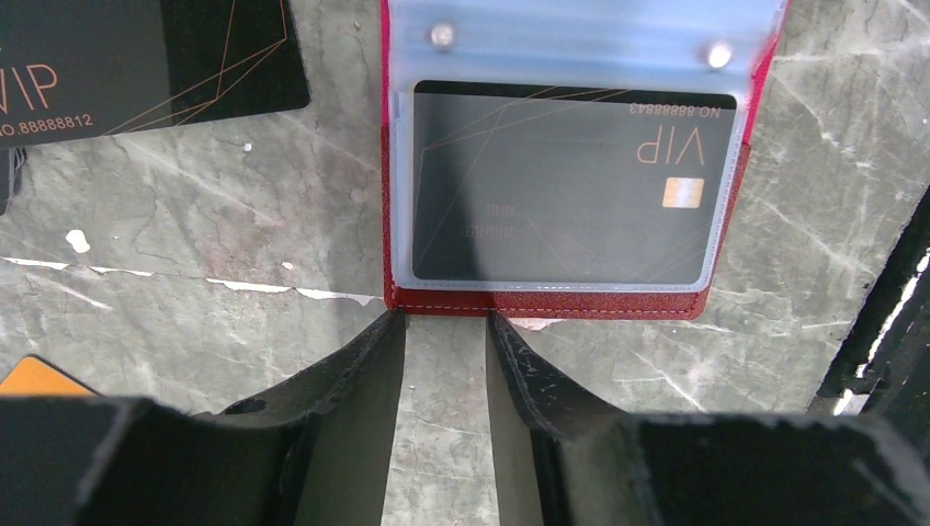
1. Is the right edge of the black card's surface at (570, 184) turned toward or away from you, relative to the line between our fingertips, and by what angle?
3° away
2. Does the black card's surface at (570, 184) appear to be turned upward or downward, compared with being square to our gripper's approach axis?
up
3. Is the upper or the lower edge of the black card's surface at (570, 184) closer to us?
upper
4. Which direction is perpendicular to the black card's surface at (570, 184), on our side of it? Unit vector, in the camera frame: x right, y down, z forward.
(0.05, 0.35, -0.93)
